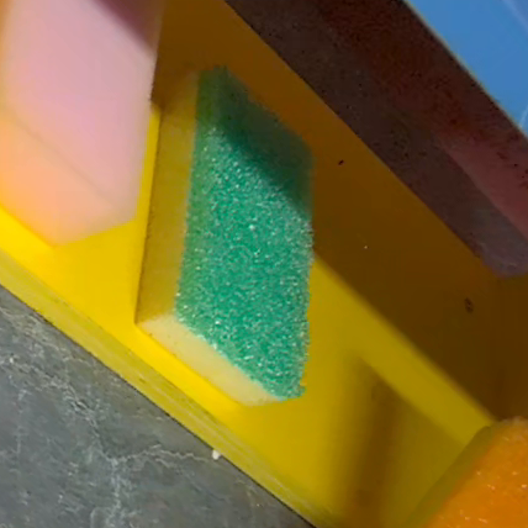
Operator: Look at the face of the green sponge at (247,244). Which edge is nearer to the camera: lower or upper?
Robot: Lower
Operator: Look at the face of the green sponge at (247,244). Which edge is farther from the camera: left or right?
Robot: Right
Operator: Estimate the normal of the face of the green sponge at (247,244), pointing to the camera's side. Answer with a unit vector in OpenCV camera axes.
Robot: [0.87, -0.27, -0.42]
